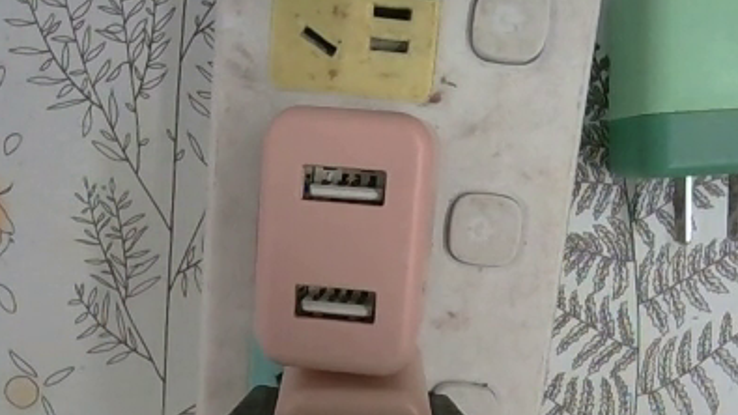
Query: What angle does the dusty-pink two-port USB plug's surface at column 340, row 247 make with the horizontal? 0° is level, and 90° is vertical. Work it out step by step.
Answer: Normal (right, down, forward): x=-0.07, y=0.08, z=-0.99
Up: x=0.02, y=0.07, z=-1.00
Result: 5 degrees
